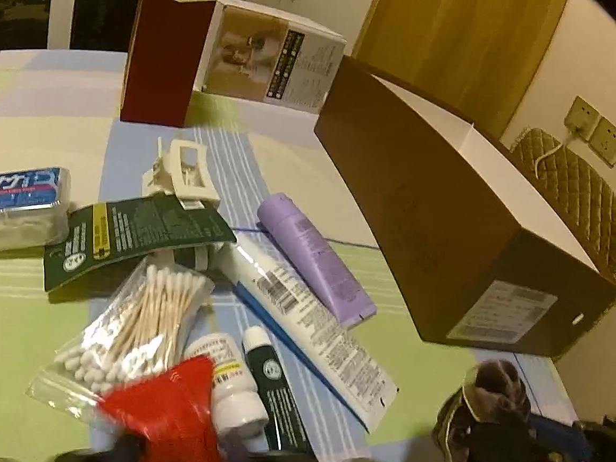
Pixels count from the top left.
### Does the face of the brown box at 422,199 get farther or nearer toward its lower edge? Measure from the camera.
nearer

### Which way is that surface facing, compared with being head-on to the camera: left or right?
left

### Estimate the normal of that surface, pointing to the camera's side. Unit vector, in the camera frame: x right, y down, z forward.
x=-0.90, y=-0.15, z=-0.41

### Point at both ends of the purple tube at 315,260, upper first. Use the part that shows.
268,197 and 360,324

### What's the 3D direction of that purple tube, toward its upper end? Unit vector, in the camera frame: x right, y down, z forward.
x=-0.58, y=-0.76, z=0.30

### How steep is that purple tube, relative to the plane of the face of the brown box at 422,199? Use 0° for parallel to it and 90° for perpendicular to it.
30 degrees

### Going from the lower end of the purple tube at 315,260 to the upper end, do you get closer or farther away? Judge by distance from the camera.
farther away

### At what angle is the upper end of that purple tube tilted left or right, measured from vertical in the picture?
left by 36 degrees

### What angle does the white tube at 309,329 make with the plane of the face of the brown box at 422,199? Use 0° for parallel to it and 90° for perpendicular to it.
44 degrees

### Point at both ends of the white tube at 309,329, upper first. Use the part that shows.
224,245 and 388,416

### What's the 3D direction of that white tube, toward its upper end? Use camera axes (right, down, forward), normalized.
x=-0.73, y=-0.67, z=0.14

